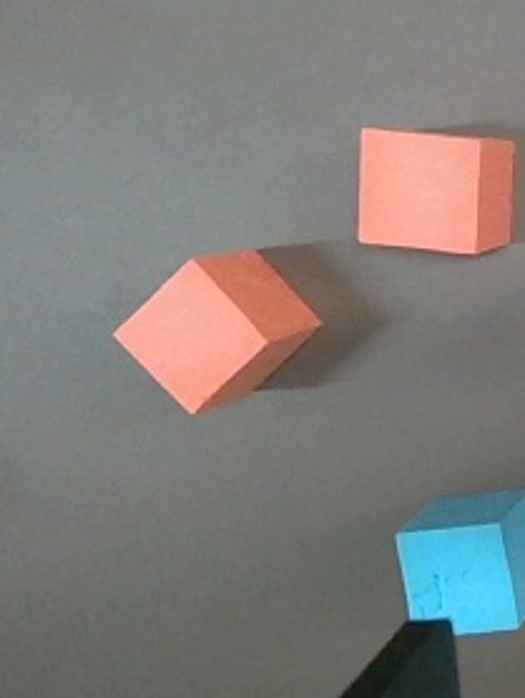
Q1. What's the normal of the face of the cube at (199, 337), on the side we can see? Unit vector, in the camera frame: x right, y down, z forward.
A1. [-0.50, 0.18, -0.85]

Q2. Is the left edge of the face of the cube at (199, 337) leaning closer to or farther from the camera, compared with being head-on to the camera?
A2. farther from the camera

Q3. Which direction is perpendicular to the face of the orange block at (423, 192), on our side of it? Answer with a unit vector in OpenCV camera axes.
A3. [-0.51, 0.19, -0.84]

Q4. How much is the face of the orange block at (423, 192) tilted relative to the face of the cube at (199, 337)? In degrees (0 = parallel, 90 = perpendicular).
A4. 1 deg

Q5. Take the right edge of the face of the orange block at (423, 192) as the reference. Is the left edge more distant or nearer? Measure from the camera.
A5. more distant

